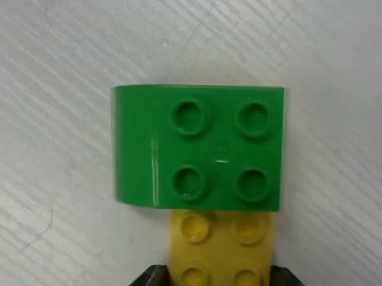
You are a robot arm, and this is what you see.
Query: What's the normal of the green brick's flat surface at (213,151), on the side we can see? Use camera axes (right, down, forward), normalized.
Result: [-0.09, 0.01, -1.00]
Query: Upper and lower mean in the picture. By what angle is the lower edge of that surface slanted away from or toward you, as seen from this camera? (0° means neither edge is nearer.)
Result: away from me by 2°
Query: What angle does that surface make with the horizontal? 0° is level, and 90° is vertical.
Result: 1°
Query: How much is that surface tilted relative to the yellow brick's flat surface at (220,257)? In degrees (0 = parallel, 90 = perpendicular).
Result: 1°
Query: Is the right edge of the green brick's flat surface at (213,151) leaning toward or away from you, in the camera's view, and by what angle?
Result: toward me by 3°
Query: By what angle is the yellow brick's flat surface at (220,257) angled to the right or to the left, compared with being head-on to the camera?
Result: to the left by 2°
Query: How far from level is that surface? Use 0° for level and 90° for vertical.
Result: 2°
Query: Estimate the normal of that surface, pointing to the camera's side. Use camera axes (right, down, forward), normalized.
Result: [-0.09, 0.00, -1.00]
